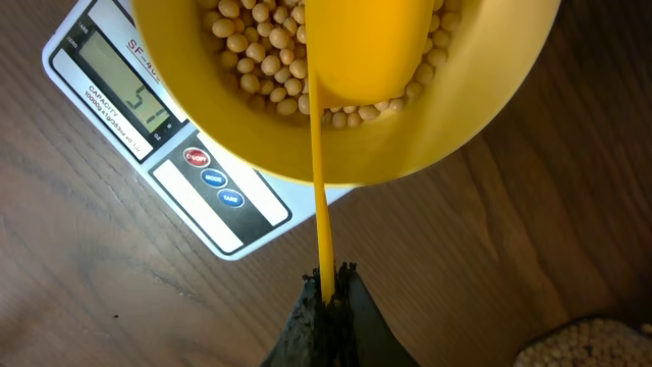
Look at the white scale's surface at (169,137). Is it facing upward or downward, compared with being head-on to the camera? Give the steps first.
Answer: Normal (right, down, forward): [-0.14, 0.40, -0.90]
Result: Downward
